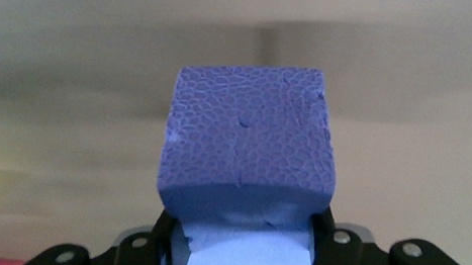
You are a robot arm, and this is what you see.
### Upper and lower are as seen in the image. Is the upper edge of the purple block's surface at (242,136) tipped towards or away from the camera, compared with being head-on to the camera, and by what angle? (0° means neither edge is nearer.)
Away by 39°.

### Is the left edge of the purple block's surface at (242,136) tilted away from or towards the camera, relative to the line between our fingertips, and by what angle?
0°.

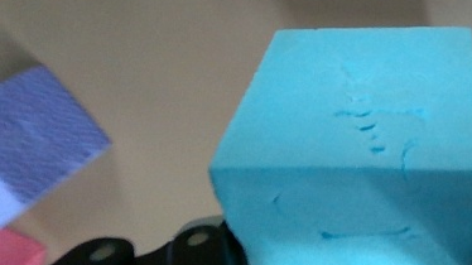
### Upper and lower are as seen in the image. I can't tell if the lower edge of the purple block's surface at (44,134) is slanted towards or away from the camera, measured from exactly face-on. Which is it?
Towards.

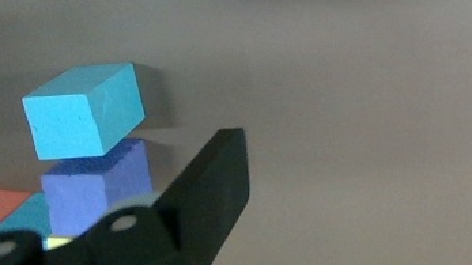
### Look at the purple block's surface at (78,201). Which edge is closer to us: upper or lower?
Upper.

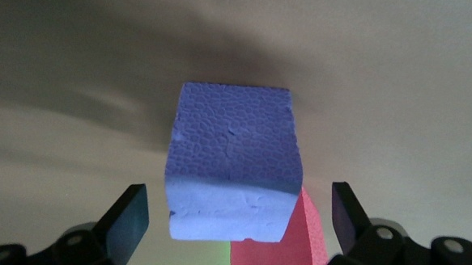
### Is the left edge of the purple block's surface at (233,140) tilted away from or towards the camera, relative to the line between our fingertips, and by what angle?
Towards by 8°.

